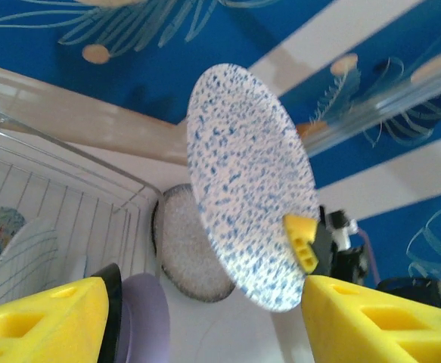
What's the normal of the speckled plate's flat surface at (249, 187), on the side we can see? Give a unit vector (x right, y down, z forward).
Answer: (0.79, -0.24, -0.56)
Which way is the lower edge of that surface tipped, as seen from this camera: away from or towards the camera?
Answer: towards
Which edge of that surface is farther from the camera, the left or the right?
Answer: right
